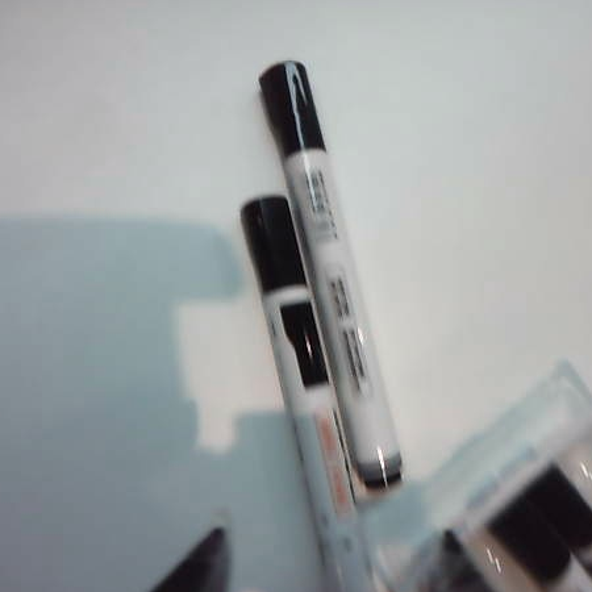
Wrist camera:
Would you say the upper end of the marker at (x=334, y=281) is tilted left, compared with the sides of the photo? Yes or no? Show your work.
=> Ends: upper (x=281, y=62); lower (x=382, y=487)
Result: yes
